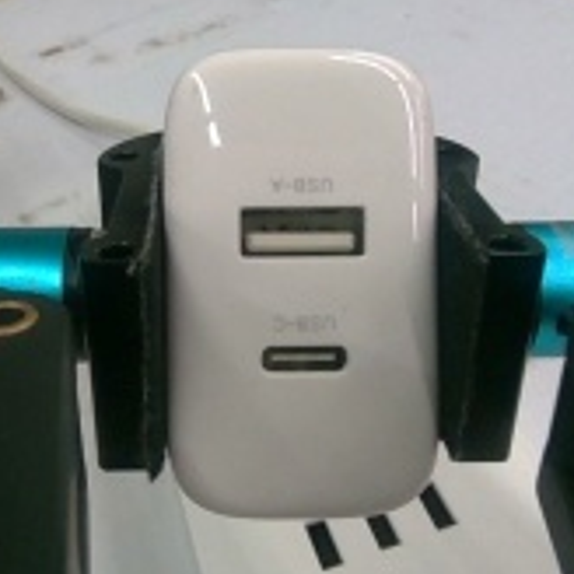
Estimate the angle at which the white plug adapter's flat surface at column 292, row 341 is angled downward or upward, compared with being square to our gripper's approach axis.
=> 17° up.
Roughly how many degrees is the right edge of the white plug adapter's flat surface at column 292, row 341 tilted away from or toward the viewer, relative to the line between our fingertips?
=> 2° toward.
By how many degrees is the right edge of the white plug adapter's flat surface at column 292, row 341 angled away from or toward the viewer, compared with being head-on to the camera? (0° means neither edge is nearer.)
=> 3° away.
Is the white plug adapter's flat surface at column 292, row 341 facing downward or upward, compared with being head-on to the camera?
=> Down.
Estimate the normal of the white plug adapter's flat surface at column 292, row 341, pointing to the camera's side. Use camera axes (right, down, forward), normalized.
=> [0.05, 0.08, -1.00]
